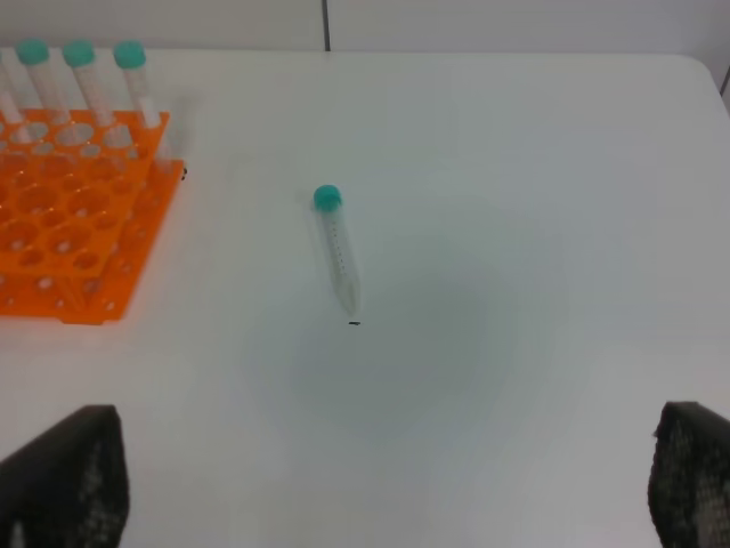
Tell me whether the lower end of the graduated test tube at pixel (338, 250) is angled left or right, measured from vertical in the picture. right
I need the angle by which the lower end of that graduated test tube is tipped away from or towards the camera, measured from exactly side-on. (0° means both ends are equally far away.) towards by 42°
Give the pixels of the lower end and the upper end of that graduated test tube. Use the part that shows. (352, 315) and (324, 185)
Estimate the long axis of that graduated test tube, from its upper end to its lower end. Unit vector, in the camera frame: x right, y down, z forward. (0.18, 0.76, -0.63)
